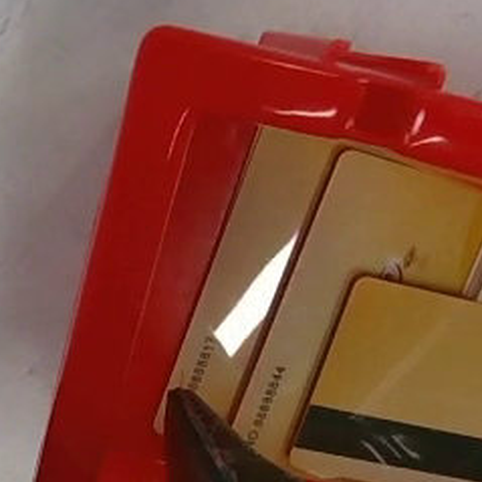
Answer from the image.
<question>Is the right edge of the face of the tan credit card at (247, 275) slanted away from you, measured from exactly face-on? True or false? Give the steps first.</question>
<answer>Normal (right, down, forward): (0.16, 0.24, -0.96)
Result: True</answer>
